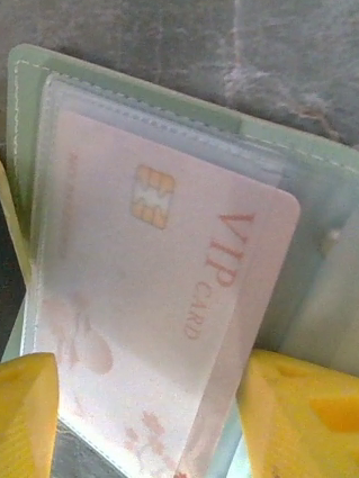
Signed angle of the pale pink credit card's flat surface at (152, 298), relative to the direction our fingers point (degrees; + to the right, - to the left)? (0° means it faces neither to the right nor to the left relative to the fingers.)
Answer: -34
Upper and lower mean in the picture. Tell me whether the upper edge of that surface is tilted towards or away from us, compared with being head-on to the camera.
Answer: towards
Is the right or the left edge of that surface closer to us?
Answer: right
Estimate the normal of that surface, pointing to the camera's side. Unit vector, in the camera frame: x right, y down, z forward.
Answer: (-0.49, 0.29, -0.82)
